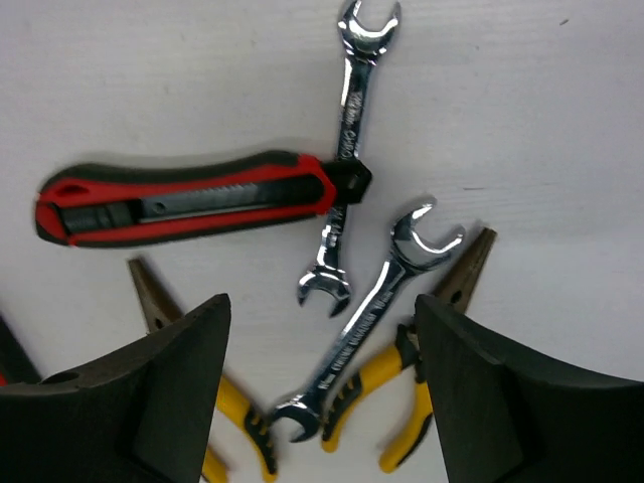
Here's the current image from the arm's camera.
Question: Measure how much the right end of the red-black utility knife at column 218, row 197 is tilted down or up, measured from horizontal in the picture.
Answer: 7° up

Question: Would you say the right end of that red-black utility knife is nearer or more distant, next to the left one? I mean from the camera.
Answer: nearer

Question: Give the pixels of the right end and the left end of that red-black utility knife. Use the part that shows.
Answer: column 371, row 178 and column 34, row 221

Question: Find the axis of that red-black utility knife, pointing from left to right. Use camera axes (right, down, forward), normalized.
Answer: (0.99, -0.11, -0.10)

